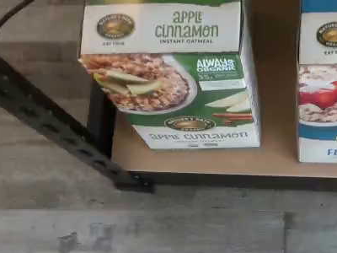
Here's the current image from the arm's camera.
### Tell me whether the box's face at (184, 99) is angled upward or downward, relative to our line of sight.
down

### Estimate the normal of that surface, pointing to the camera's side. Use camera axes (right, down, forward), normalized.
[-0.06, 0.92, -0.38]

